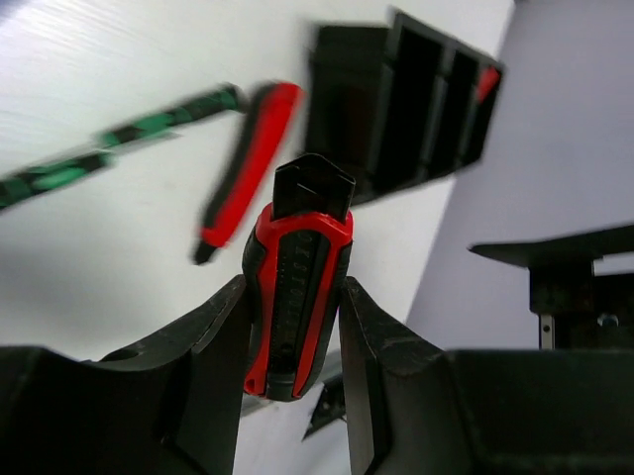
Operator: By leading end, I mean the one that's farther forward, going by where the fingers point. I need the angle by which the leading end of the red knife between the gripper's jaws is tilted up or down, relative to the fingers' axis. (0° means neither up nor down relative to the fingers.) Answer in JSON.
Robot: {"direction": "up", "degrees": 69}
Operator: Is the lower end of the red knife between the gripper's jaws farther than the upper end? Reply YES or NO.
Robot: YES
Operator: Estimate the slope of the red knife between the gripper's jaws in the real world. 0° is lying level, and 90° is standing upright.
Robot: 5 degrees.
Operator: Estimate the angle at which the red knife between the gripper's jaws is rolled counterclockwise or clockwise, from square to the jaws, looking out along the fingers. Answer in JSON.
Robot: {"direction": "clockwise", "degrees": 7}
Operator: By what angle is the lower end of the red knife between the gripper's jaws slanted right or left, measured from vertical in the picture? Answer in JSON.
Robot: {"direction": "left", "degrees": 7}
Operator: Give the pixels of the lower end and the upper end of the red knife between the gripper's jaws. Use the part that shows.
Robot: (282, 401) and (313, 153)
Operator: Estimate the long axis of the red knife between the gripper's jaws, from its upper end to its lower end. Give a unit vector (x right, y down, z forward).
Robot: (-0.12, 0.86, 0.49)
